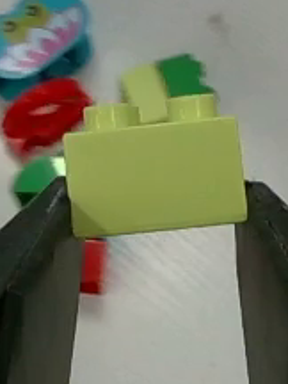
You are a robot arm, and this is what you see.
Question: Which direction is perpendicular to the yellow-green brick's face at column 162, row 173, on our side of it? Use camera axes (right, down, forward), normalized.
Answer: x=-0.09, y=0.14, z=-0.99

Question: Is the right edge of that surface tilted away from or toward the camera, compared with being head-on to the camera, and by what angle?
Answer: 4 deg toward the camera

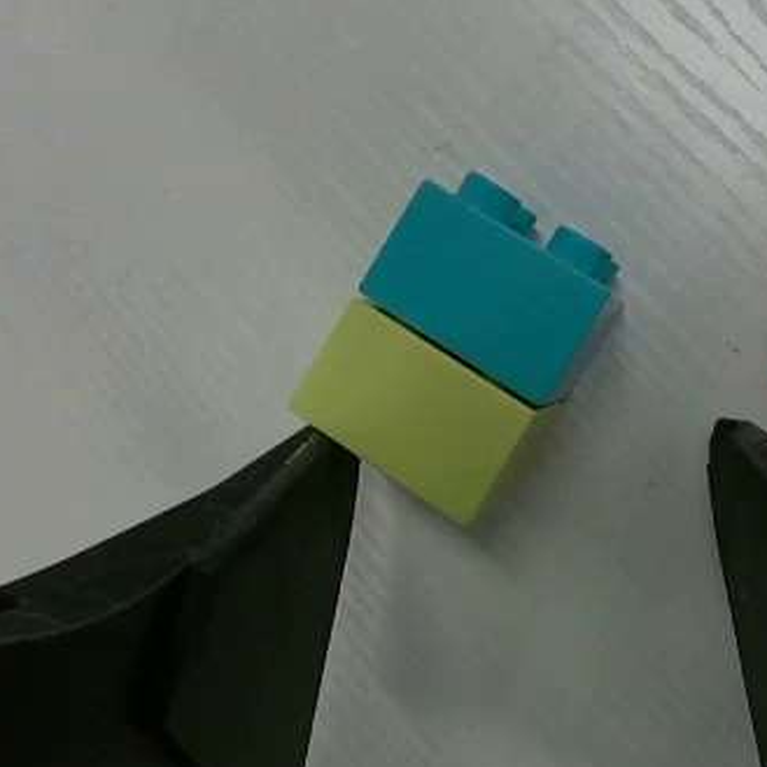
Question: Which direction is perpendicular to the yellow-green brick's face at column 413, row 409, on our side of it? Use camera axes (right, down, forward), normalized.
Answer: x=-0.32, y=0.02, z=-0.95

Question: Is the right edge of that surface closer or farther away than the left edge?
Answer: closer

